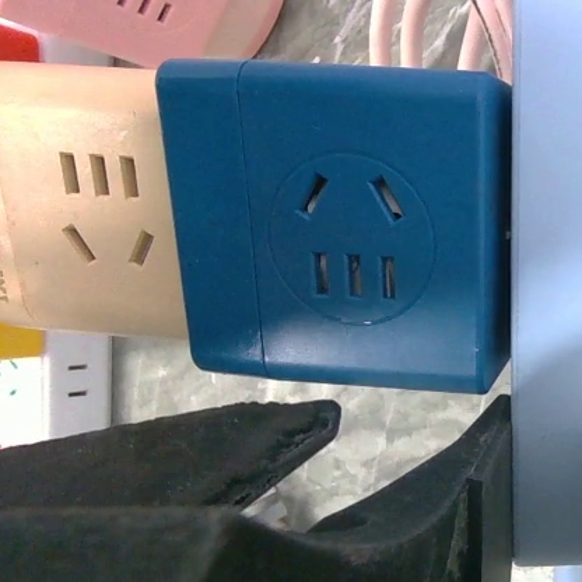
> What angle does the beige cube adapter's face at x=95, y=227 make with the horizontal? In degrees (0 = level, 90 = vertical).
22°
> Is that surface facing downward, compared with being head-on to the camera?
Yes
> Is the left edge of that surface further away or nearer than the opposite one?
Further away
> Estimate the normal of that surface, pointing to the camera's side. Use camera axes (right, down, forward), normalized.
[-0.50, 0.23, -0.84]
